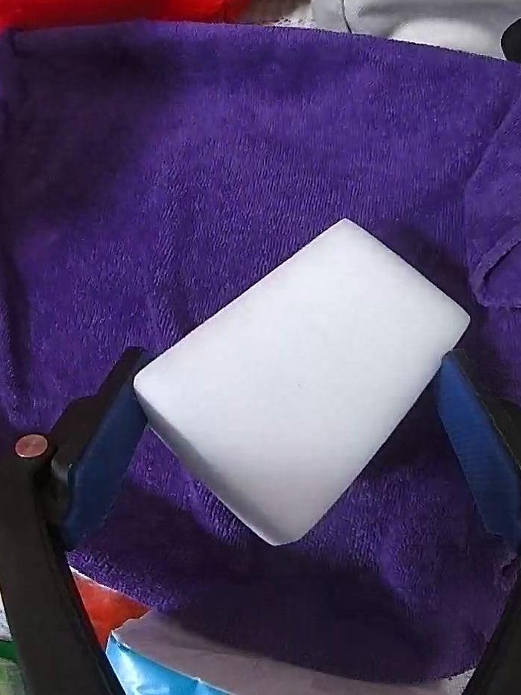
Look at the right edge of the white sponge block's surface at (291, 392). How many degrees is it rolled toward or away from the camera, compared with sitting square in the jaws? 6° away from the camera.
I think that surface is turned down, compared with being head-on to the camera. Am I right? No.
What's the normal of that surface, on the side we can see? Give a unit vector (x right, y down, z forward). [0.04, -0.38, -0.92]
